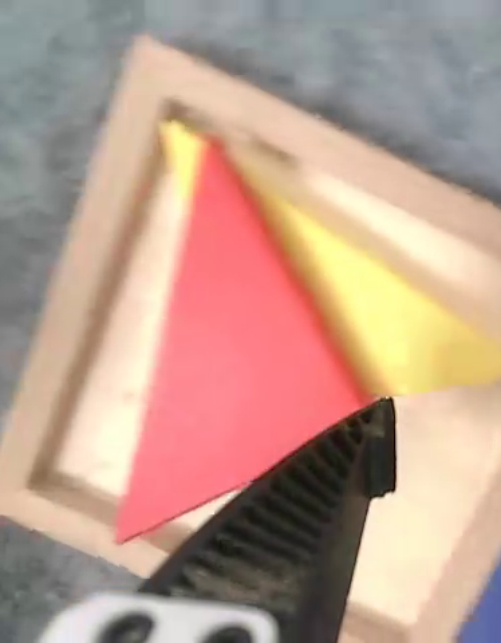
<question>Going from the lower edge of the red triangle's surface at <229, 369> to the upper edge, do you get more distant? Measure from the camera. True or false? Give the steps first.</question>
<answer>Normal (right, down, forward): (-0.33, 0.17, -0.93)
Result: False.</answer>
